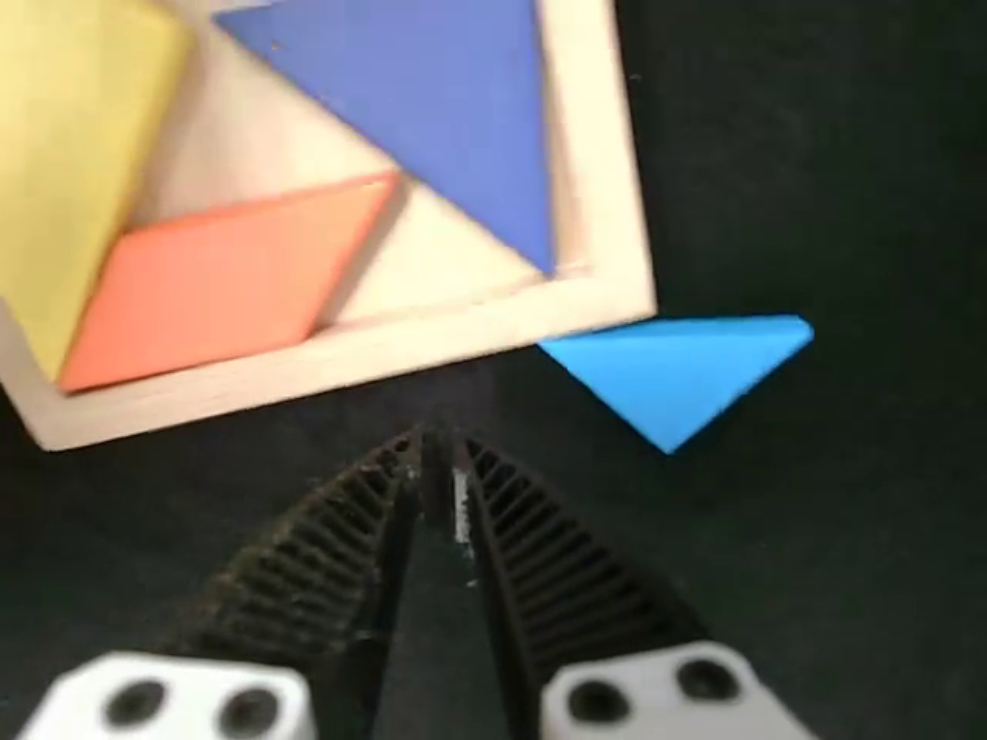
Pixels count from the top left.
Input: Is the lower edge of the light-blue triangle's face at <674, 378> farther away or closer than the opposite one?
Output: Farther away
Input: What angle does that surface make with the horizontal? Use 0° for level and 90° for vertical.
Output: 7 degrees
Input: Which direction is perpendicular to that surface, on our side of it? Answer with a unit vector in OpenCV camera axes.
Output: x=-0.10, y=0.48, z=-0.87
